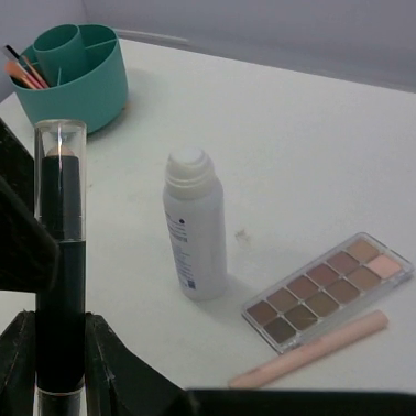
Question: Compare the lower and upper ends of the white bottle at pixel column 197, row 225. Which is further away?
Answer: Lower

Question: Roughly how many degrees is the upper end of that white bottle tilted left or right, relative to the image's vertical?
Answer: Left by 7°

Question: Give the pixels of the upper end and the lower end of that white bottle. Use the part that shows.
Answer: column 186, row 149 and column 206, row 300

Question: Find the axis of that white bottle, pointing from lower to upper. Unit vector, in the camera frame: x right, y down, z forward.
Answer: x=-0.08, y=-0.72, z=-0.69

